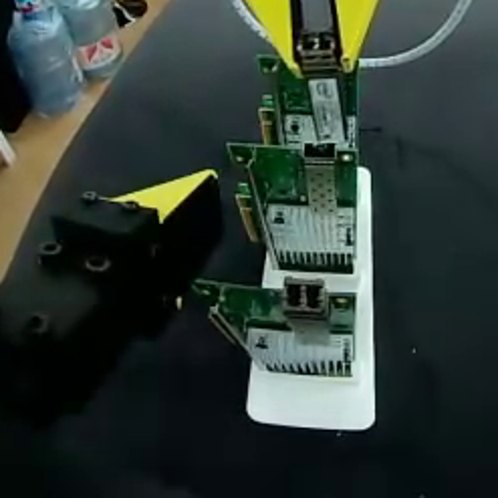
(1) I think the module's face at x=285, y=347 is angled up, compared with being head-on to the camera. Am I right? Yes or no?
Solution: No.
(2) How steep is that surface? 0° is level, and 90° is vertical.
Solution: 86 degrees.
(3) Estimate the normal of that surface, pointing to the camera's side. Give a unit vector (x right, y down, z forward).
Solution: (-0.14, 0.83, -0.53)
